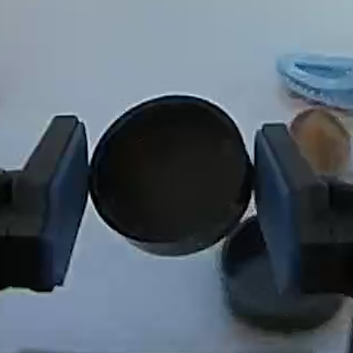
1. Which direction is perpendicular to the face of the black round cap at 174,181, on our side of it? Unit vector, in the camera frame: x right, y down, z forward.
[-0.22, -0.19, -0.96]
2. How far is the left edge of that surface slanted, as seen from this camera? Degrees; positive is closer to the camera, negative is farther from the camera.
-13
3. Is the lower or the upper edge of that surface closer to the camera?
Lower
